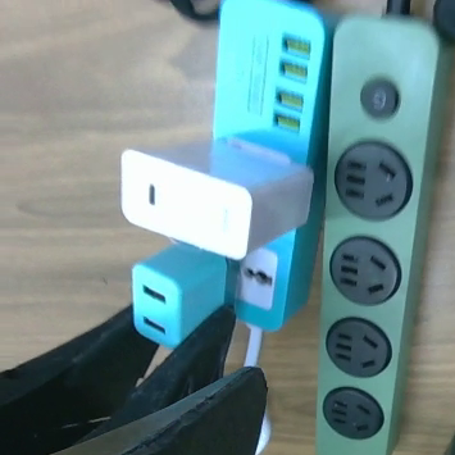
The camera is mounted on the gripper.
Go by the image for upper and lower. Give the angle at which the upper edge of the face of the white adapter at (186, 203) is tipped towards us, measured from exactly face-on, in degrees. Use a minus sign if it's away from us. 16
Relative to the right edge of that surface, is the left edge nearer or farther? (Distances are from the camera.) farther
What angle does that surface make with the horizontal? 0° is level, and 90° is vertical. 3 deg
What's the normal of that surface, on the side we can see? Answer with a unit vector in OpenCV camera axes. (-0.49, 0.27, -0.83)
